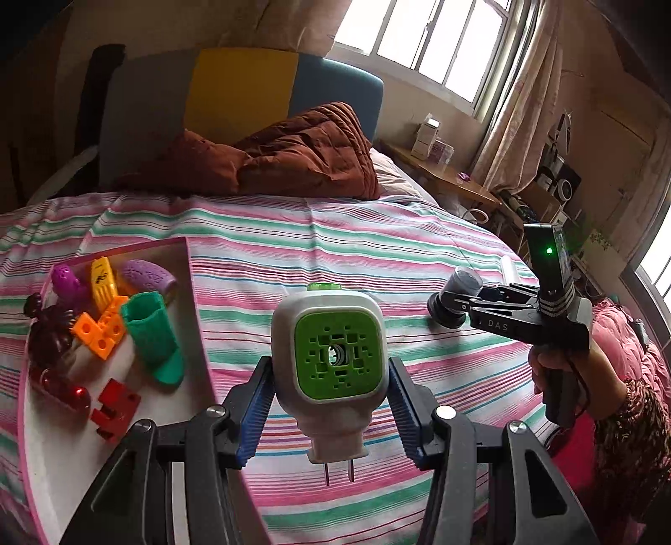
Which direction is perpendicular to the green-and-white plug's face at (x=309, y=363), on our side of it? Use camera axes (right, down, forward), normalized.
x=0.21, y=-0.32, z=-0.92
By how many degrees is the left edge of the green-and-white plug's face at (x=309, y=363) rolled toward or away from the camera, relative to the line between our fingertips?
toward the camera by 10°
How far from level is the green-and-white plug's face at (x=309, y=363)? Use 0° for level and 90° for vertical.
32°
